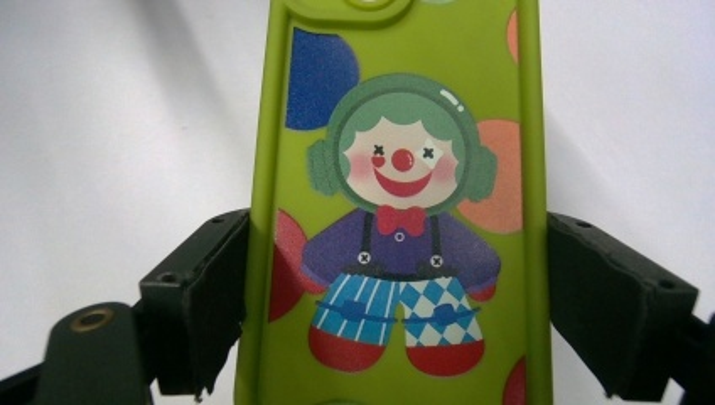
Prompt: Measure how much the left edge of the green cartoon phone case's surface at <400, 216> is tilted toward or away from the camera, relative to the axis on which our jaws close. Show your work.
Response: Normal (right, down, forward): [-0.02, -0.16, -0.99]
Line between the fingertips: [1.00, 0.01, 0.01]
Result: 1 degree away from the camera

